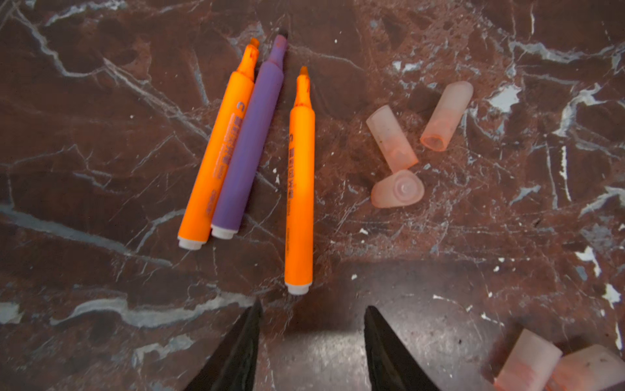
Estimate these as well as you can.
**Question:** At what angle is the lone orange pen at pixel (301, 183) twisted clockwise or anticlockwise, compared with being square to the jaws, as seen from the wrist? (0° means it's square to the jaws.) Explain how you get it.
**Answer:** Ends: upper (304, 66); lower (297, 294)
Axis, lower to upper (right, down, forward): [0.03, -1.00, 0.09]
Fingers: [-0.02, -0.45, 0.89]
Result: Clockwise by 2°.

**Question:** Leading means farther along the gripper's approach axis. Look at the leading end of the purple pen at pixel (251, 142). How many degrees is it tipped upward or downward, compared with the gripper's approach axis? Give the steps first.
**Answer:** Ends: upper (284, 35); lower (221, 238)
Axis, lower to upper (right, down, forward): [0.29, -0.95, 0.09]
Fingers: [-0.02, -0.45, 0.89]
Result: Up by 58°.

